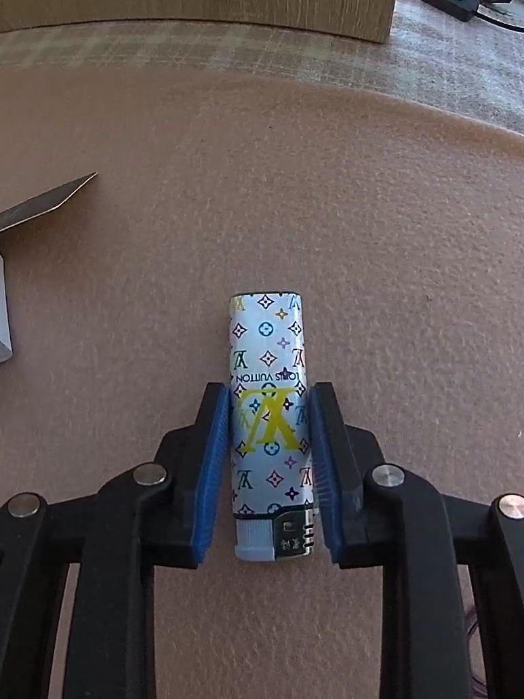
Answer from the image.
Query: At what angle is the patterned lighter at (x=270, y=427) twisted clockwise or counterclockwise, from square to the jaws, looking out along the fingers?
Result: 0 degrees.
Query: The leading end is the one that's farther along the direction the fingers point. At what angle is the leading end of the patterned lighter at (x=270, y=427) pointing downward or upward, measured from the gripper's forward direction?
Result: Upward by 51 degrees.
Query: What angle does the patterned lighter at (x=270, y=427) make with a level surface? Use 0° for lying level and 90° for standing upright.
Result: 1 degree.
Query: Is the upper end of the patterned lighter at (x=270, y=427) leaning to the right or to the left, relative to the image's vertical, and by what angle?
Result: 0 degrees.
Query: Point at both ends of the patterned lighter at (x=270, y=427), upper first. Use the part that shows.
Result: (x=270, y=291) and (x=271, y=561)
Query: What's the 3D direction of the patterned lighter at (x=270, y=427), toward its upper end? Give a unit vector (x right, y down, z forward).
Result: [0.00, -0.96, 0.27]
